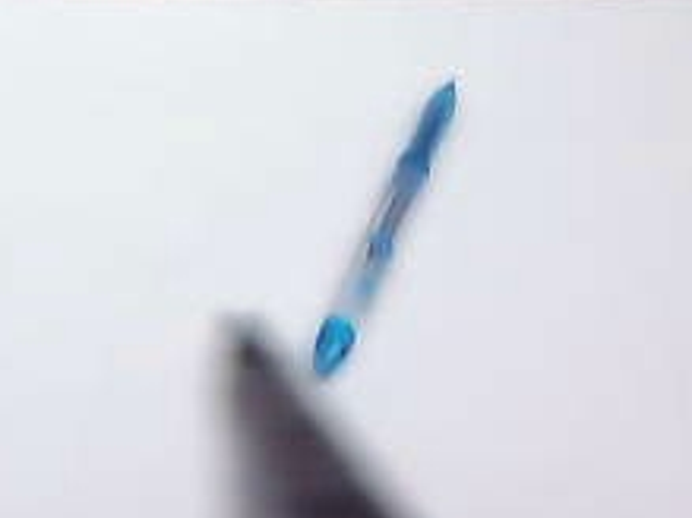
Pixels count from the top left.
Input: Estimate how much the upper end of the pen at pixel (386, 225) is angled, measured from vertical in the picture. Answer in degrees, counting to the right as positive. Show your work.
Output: Ends: upper (451, 81); lower (319, 374)
Result: 24
